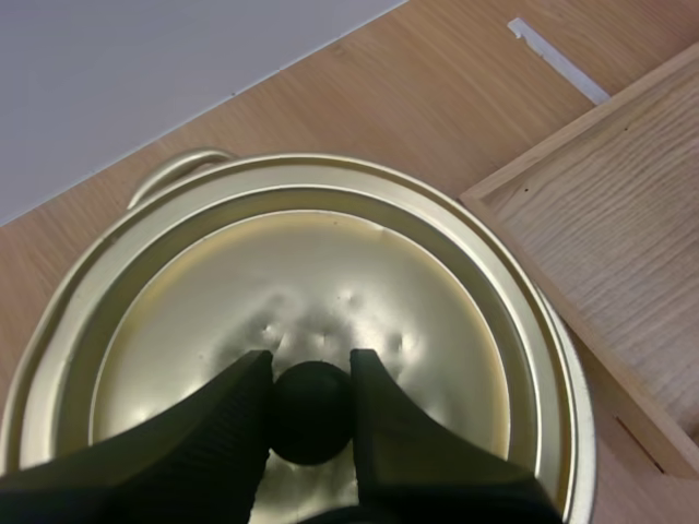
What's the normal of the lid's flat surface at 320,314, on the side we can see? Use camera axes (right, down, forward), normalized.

(0.02, -0.21, -0.98)

